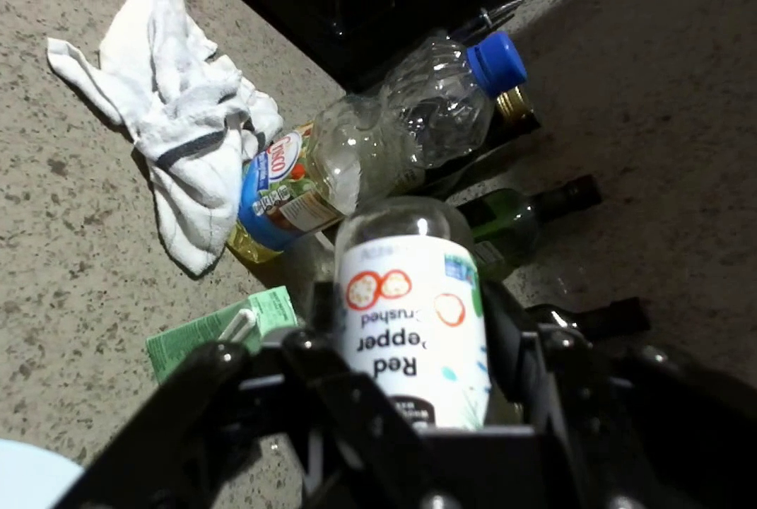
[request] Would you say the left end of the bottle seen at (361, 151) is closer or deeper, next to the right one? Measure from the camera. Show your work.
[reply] Ends: left (223, 238); right (517, 52)
Axis, right to left (right, down, forward): [-0.84, 0.45, 0.31]
Result: deeper
